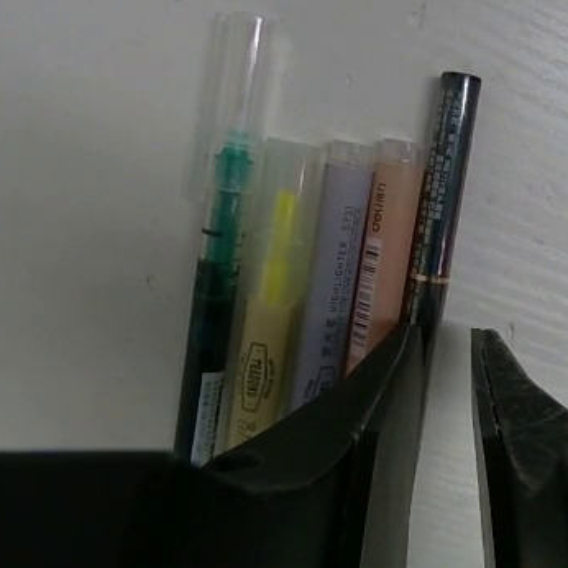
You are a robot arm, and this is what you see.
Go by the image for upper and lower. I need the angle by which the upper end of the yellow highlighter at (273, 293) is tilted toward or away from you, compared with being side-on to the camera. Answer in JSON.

{"direction": "toward", "degrees": 8}

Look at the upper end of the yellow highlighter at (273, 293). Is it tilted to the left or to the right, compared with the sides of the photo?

right

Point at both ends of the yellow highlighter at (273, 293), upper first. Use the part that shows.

(298, 142) and (249, 449)

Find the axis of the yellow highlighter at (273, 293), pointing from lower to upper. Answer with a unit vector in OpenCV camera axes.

(0.15, -0.98, -0.12)

